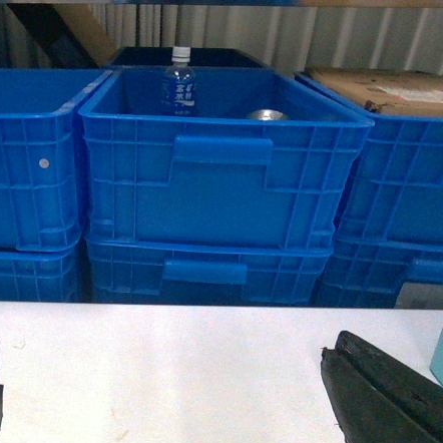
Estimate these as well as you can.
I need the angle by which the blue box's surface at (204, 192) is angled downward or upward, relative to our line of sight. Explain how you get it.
Normal (right, down, forward): x=0.12, y=0.48, z=-0.87
Result: 25° down.
